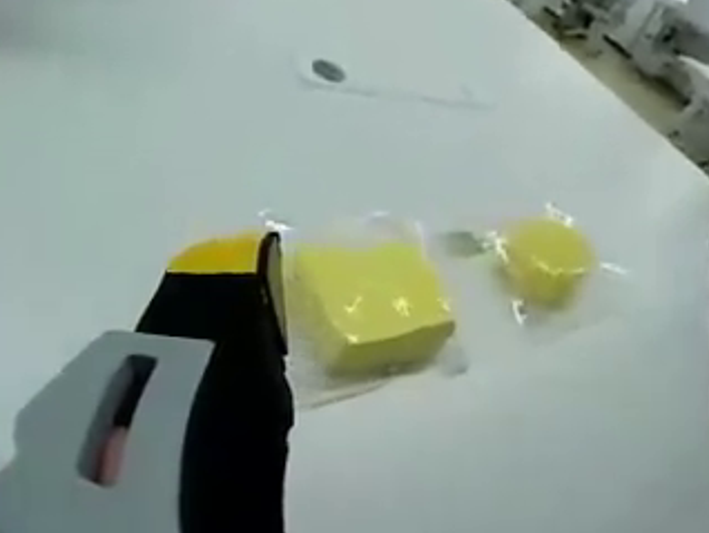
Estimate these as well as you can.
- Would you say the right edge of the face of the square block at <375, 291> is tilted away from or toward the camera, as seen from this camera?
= Away from the camera.
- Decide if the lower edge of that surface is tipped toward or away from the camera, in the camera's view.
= Toward the camera.
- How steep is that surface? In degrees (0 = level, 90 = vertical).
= 0 degrees.
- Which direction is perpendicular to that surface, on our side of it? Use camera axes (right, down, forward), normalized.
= [0.32, -0.58, -0.75]
